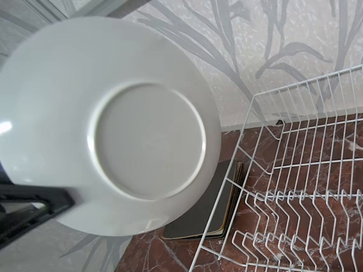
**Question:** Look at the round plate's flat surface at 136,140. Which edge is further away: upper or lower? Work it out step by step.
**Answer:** Normal (right, down, forward): [0.49, 0.12, -0.86]
Result: The lower edge.

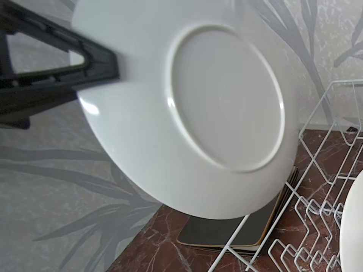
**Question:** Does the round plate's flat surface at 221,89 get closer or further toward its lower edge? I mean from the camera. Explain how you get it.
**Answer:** Normal (right, down, forward): [0.27, -0.16, -0.95]
Result: Closer.

